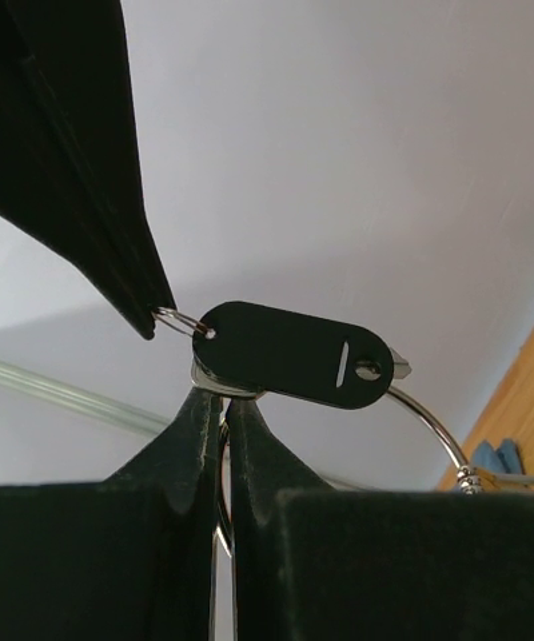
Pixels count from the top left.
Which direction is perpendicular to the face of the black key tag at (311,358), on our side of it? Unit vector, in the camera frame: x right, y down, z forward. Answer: (-0.01, -0.35, -0.94)
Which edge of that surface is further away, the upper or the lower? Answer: Upper.
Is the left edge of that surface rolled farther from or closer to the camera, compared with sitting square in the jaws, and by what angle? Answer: 4 degrees farther.
